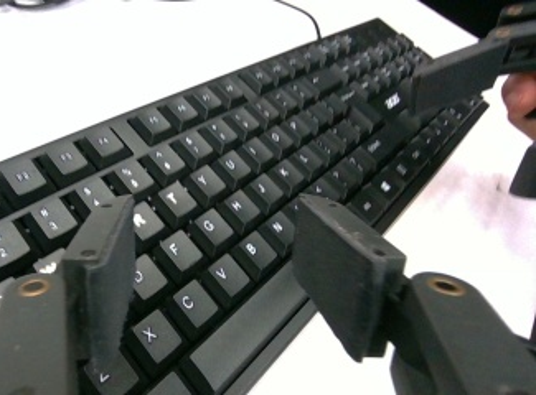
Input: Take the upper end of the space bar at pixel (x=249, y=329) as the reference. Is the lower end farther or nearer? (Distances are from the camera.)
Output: nearer
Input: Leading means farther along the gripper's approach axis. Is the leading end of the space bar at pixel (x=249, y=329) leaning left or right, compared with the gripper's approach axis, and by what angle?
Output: 47 deg right
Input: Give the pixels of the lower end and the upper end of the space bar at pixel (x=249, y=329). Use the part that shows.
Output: (x=194, y=387) and (x=301, y=273)
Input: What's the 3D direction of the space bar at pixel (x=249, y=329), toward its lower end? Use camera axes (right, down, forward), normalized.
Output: (-0.57, 0.44, -0.69)
